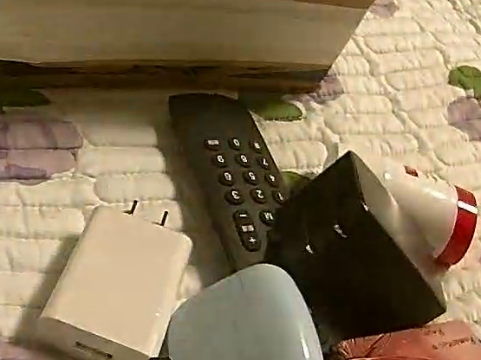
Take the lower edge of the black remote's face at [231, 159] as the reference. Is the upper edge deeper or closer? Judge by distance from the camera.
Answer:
Deeper.
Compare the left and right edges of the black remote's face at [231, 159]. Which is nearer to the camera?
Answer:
Left.
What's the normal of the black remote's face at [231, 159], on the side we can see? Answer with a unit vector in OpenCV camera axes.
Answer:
[0.38, -0.65, -0.66]
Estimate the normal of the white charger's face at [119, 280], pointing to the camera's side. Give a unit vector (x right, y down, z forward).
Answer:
[0.31, -0.71, -0.63]
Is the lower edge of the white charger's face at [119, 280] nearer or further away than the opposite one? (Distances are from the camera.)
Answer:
Nearer.
